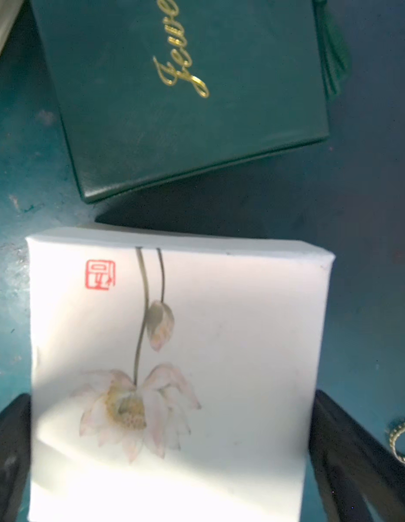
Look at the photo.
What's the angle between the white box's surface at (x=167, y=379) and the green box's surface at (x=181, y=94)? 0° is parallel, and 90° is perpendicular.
5°
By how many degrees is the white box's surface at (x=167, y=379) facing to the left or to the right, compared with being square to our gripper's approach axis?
1° left
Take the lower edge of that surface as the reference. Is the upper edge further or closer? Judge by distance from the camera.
closer
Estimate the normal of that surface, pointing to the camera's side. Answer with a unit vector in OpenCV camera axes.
x=0.12, y=0.12, z=-0.99
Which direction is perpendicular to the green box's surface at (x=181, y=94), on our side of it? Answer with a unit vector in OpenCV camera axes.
x=0.08, y=0.20, z=-0.98
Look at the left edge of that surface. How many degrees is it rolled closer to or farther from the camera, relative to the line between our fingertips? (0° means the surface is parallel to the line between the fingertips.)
3° farther
